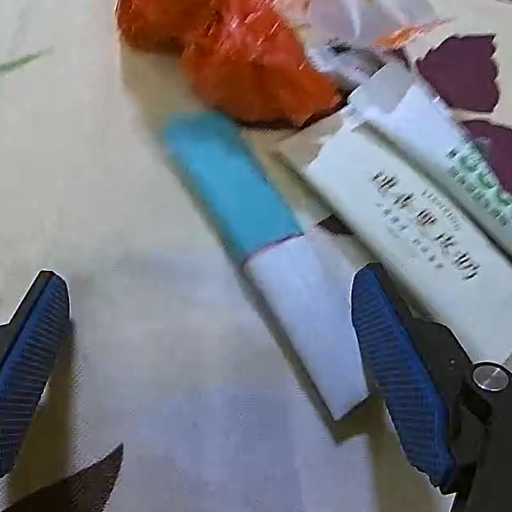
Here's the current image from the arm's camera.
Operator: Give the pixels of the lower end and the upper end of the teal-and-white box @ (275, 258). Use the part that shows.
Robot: (363, 404) and (186, 110)
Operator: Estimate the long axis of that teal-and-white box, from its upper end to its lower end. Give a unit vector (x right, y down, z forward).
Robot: [0.48, 0.82, -0.30]
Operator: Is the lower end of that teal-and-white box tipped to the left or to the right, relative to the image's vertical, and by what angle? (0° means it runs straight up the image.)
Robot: Right by 31°
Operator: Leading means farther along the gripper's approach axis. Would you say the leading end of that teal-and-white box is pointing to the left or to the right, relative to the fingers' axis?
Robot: Left
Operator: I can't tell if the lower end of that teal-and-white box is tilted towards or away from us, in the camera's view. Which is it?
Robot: Towards
